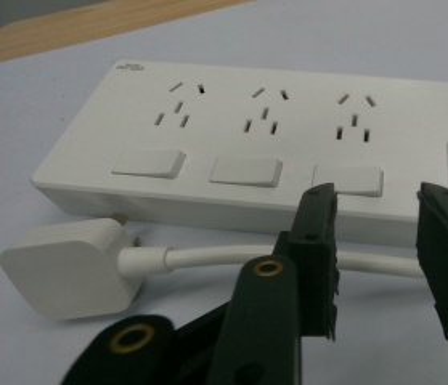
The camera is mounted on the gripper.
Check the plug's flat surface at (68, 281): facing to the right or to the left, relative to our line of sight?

Left.

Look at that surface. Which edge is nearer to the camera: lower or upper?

The upper edge.

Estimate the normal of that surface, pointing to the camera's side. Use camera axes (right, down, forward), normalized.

x=-0.20, y=0.48, z=-0.86

